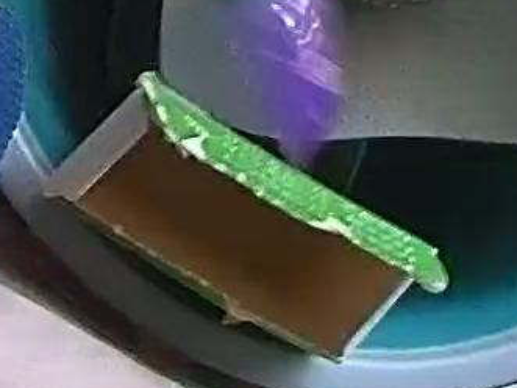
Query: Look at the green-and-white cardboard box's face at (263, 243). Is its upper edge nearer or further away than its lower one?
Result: nearer
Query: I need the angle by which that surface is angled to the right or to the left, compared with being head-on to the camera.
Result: left by 16 deg
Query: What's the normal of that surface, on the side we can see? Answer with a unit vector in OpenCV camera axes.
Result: [-0.23, 0.52, -0.82]
